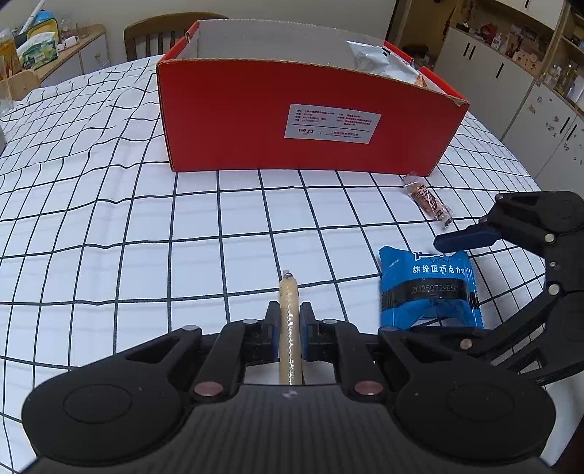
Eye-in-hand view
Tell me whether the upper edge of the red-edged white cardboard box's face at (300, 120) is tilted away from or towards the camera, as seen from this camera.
towards
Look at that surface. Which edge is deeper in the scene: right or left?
right
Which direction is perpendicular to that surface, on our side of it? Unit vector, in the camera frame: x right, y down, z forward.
x=0.14, y=0.85, z=-0.51
